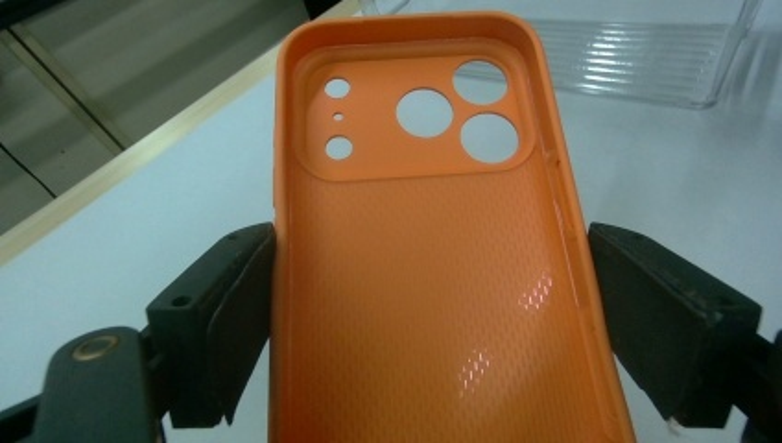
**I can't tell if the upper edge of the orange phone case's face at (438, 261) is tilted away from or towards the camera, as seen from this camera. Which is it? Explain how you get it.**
Normal (right, down, forward): [0.00, -0.33, -0.94]
Result: away

